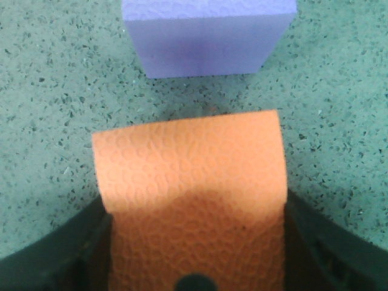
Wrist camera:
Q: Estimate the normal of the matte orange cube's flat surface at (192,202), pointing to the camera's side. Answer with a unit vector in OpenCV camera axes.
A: x=0.05, y=-0.07, z=-1.00
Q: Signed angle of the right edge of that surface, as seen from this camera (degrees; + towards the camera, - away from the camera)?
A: -2
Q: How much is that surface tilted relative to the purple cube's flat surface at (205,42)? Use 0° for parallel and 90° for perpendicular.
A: 88°
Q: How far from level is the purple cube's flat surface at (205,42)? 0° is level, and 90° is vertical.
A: 89°
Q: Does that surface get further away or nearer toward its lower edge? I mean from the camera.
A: Further away
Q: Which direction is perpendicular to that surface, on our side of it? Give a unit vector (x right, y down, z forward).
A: x=0.05, y=0.99, z=-0.10
